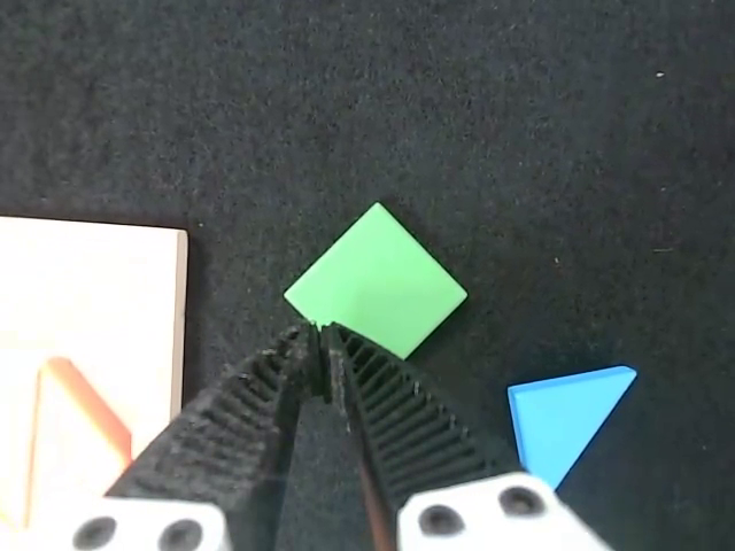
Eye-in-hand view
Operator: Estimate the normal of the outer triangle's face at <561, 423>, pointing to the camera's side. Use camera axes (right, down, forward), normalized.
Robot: [0.01, 0.02, -1.00]
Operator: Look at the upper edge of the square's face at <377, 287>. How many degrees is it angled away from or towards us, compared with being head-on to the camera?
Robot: Towards us by 4 degrees.
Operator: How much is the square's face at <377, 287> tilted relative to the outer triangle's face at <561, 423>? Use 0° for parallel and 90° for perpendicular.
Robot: 3 degrees.
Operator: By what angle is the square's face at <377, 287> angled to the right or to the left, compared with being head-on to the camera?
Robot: To the right by 4 degrees.
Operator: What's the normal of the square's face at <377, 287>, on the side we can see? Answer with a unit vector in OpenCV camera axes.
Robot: [0.06, 0.04, -1.00]
